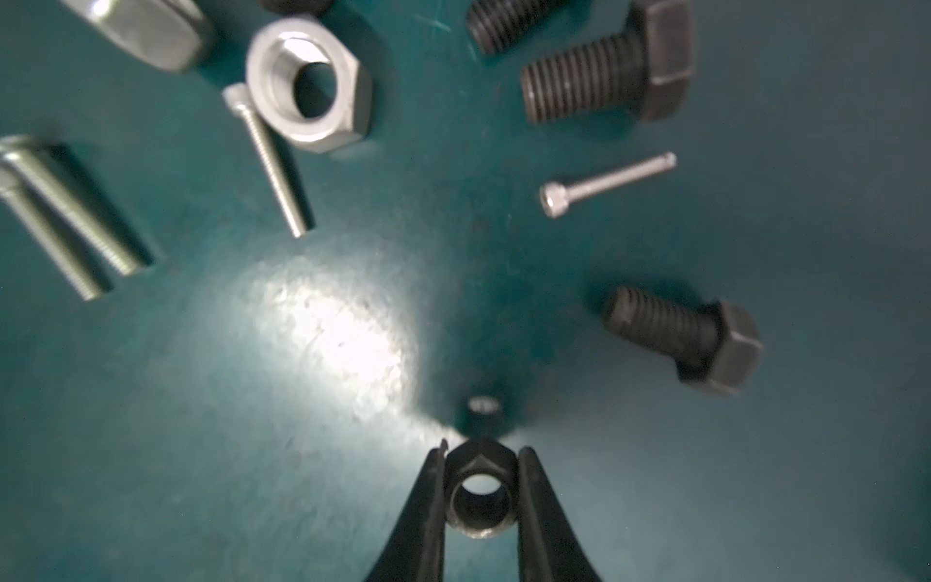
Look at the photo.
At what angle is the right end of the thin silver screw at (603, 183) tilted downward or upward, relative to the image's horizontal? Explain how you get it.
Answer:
Ends: right (676, 157); left (541, 204)
Result: Upward by 19 deg
